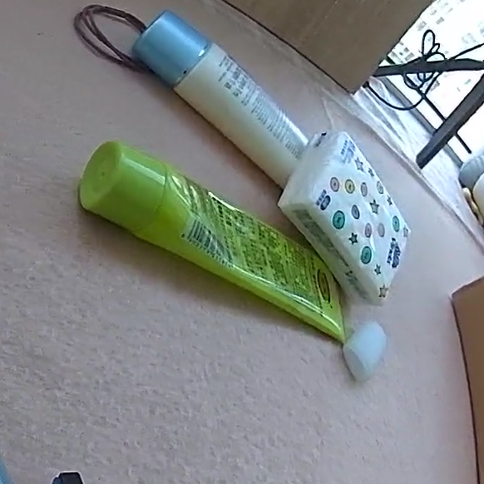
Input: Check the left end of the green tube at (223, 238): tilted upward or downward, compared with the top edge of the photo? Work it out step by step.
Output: Ends: left (85, 167); right (354, 321)
Result: up
